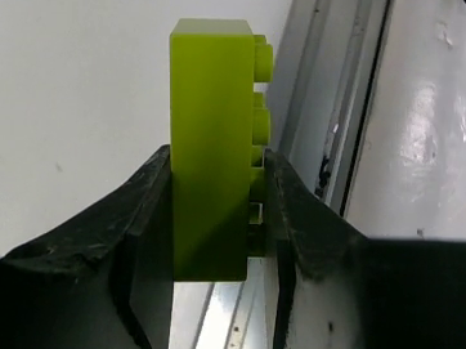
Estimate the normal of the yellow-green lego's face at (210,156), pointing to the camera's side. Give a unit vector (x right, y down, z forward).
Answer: [0.05, 0.38, -0.93]
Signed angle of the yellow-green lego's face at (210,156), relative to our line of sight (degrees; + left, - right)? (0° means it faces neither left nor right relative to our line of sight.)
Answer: 0
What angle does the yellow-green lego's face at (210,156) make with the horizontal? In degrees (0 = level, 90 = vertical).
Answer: 28 deg.
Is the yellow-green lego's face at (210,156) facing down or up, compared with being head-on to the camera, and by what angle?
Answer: Down by 20 deg.
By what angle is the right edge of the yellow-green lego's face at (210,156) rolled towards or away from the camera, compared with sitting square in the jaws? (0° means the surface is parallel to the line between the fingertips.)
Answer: Away by 4 deg.
